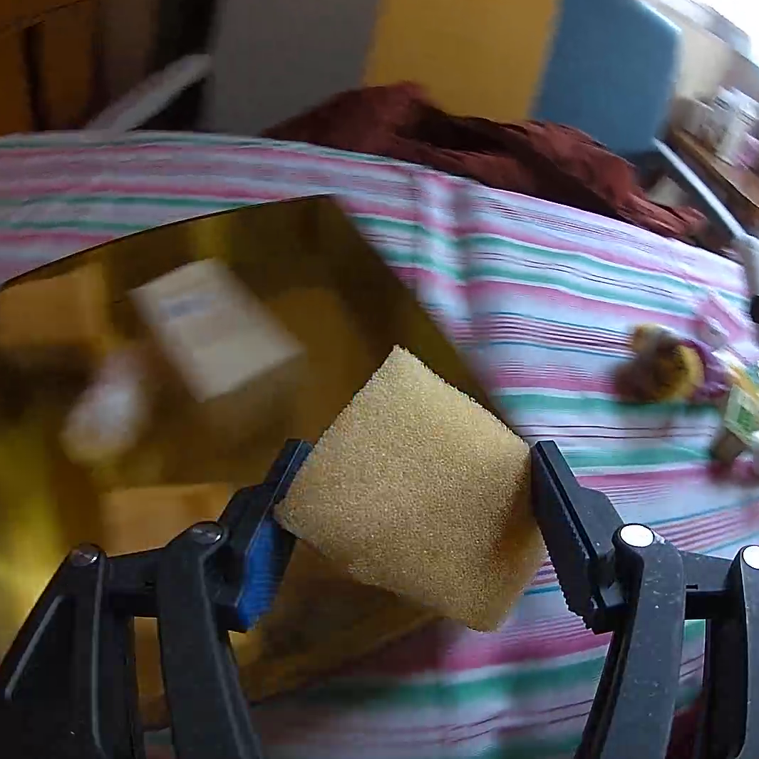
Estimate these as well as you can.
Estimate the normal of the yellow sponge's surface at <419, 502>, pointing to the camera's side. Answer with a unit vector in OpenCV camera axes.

(0.20, -0.38, -0.90)

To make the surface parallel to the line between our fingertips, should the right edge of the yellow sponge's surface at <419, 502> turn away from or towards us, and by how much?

Turn it 15 deg towards us.

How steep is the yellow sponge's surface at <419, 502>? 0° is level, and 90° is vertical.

13 deg.

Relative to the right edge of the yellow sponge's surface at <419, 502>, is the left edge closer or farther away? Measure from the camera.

Closer.

